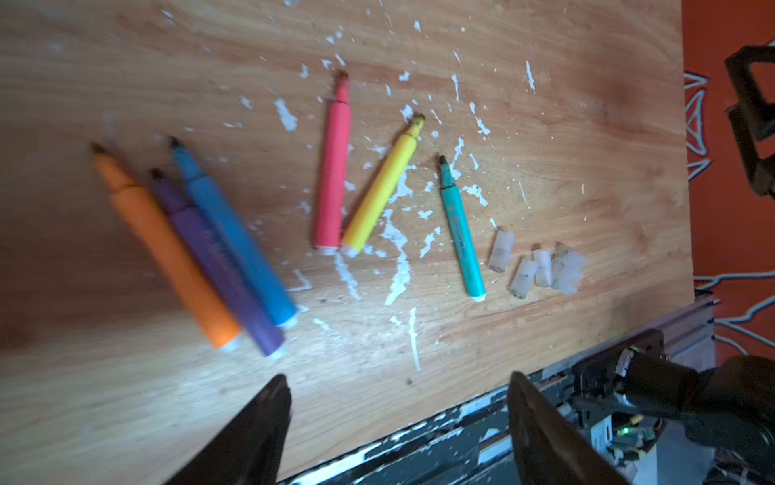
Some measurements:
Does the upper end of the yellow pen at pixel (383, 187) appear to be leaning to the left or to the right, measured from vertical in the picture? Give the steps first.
Ends: upper (423, 115); lower (345, 255)
Result: to the right
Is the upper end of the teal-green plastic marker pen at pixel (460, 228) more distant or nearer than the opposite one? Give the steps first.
Ends: upper (440, 156); lower (479, 301)
Axis, lower to upper (right, down, forward): (-0.30, -0.94, -0.14)
Result: nearer
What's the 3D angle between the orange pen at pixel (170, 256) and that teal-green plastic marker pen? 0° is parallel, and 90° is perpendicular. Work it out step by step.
Ends: upper (93, 143); lower (232, 346)
Axis, lower to upper (right, down, forward): (-0.48, -0.85, -0.20)
Other ends: upper (440, 156); lower (479, 301)
Other axis, lower to upper: (-0.30, -0.94, -0.14)
Result: 12 degrees
